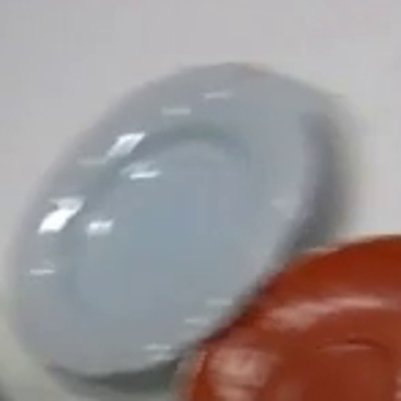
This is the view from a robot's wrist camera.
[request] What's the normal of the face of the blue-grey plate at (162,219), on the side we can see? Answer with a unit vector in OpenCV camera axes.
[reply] (-0.55, -0.46, -0.70)
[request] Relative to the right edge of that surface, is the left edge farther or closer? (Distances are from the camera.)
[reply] farther
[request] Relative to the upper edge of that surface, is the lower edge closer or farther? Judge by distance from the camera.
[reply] closer
